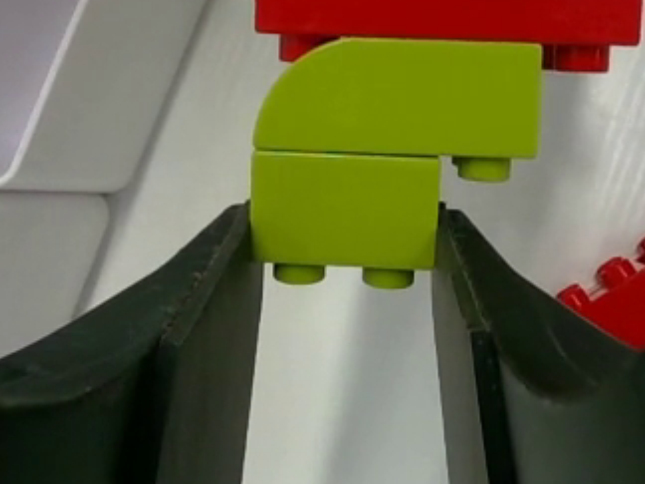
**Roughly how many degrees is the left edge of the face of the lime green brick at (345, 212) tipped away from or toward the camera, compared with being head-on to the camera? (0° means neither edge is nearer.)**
5 degrees away from the camera

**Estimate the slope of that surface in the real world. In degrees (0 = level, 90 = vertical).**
18 degrees

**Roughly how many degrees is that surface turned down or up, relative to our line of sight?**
15 degrees down

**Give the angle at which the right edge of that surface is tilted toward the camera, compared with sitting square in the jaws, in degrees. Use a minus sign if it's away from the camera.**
2

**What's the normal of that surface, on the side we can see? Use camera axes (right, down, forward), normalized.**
x=-0.11, y=0.30, z=-0.95

